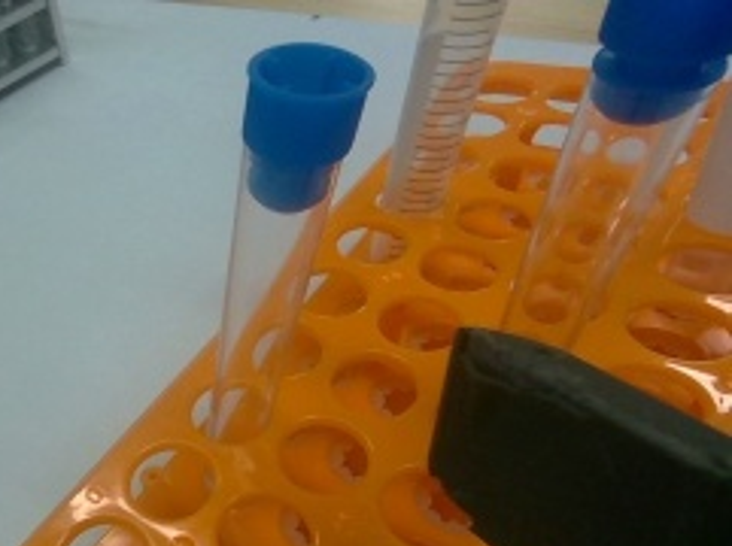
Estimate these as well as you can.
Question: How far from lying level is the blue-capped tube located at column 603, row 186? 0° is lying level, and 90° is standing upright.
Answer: 81°.

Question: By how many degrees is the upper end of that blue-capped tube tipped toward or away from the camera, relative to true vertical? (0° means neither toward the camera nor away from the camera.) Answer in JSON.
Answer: {"direction": "toward", "degrees": 9}

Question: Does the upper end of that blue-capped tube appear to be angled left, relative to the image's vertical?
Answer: No.

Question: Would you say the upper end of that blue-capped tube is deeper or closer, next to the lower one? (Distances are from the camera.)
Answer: Closer.

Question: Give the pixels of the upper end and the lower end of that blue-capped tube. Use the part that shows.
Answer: column 681, row 0 and column 543, row 340

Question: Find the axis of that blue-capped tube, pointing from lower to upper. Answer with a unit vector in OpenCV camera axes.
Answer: (0.00, -0.66, -0.75)

